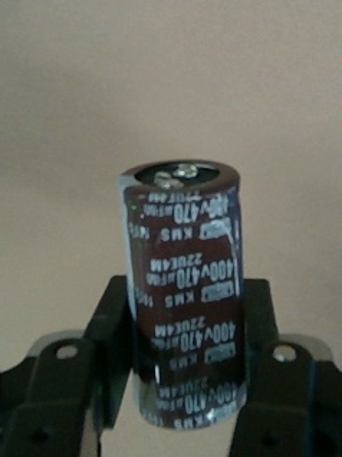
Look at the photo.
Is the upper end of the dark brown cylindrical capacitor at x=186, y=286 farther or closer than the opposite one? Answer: closer
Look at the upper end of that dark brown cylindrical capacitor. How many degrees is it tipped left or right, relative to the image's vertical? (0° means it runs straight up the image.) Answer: left by 5 deg
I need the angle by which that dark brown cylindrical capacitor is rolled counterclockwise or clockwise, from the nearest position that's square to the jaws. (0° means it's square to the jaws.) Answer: counterclockwise by 3 deg
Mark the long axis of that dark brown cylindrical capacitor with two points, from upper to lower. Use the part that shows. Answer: x=176, y=161 and x=198, y=427
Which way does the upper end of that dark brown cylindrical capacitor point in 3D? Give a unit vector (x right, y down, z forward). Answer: x=-0.09, y=-0.95, z=-0.29
